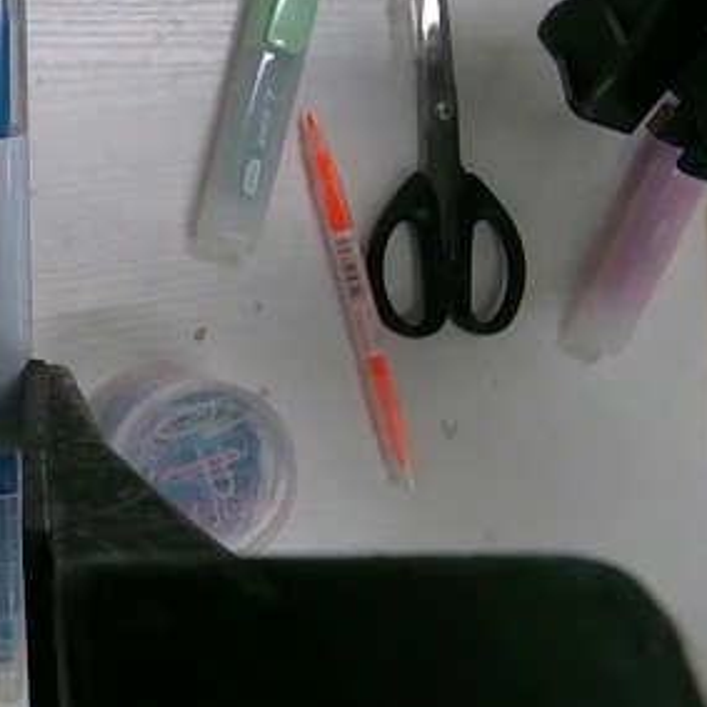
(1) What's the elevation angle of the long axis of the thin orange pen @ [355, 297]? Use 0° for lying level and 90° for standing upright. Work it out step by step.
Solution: Ends: lower [404, 485]; upper [306, 115]
Axis, upper to lower (right, down, forward): (0.23, 0.95, 0.22)
Up: (0.49, 0.07, -0.87)
Result: 1°
